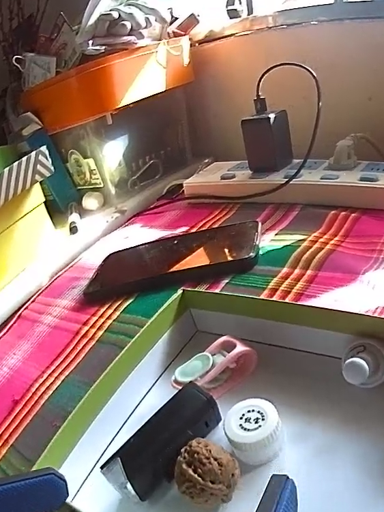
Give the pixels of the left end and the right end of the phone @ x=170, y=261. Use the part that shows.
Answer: x=80, y=287 and x=262, y=241
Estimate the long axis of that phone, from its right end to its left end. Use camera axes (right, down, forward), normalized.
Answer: [-0.95, 0.20, 0.24]
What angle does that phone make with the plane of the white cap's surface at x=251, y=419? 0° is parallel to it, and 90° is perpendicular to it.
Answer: 1 deg
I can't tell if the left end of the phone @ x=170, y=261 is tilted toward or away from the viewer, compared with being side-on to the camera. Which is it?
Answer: away from the viewer
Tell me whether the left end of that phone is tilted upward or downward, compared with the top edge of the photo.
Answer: downward
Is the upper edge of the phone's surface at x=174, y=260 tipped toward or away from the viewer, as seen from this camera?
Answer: away from the viewer
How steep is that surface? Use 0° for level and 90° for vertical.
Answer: 1 deg
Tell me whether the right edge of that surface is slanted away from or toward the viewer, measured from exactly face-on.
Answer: toward the viewer
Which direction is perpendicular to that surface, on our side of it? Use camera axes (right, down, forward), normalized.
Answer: [-0.29, -0.86, -0.43]
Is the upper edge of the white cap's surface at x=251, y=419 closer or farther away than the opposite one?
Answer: farther away
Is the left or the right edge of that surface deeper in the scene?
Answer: the left edge
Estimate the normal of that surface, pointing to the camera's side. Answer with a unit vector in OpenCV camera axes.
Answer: [-0.28, -0.85, -0.45]
